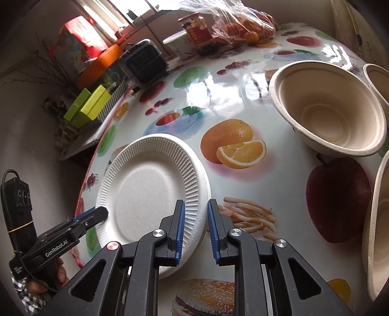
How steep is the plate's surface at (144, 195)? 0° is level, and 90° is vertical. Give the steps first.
Normal (right, down, forward): x=-0.42, y=-0.41, z=-0.81
Up: x=-0.45, y=-0.49, z=-0.75
Result: 6°
